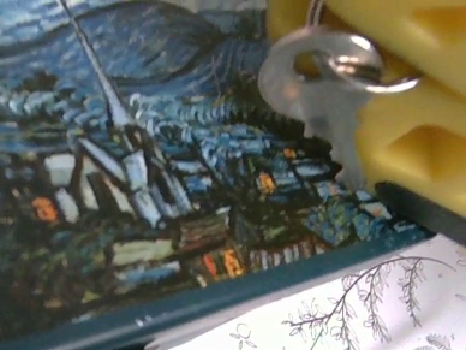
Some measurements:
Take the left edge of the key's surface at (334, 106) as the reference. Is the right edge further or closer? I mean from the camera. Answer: Closer
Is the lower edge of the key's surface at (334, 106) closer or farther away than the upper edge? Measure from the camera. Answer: Farther away
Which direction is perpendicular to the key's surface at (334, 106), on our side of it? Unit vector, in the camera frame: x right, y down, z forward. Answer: [-0.26, 0.81, -0.52]
